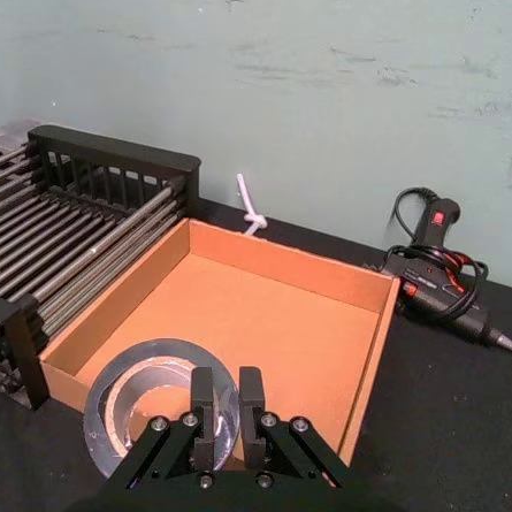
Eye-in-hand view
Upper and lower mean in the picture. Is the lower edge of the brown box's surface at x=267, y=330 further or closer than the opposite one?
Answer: closer
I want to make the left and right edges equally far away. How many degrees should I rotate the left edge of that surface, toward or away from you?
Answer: turn it away from me by 8°
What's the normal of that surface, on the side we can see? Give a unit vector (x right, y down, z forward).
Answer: x=0.07, y=-0.81, z=-0.58
